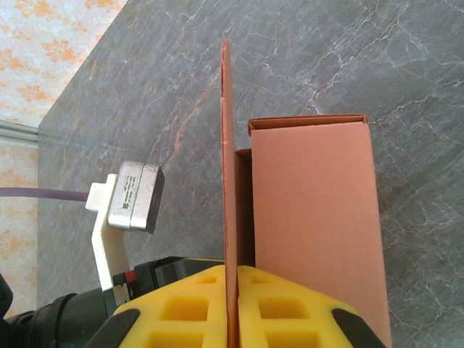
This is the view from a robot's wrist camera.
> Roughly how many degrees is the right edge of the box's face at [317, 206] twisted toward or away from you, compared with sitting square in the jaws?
Toward by 12 degrees.
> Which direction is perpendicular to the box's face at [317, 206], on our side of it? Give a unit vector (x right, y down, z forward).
x=-0.22, y=-0.15, z=-0.96
